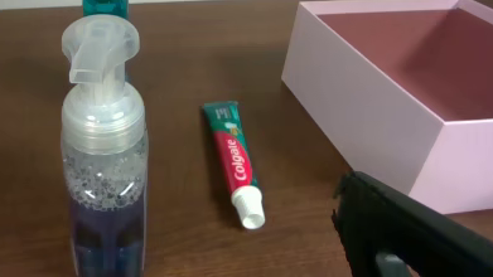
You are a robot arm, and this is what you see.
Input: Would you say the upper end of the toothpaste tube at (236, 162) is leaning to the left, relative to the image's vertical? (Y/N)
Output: Y
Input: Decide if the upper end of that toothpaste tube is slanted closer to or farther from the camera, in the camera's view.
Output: Farther.
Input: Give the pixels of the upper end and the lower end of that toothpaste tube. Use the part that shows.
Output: (219, 101) and (255, 228)
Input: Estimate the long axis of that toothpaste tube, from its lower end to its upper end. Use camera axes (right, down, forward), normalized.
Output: x=-0.21, y=-0.65, z=0.73
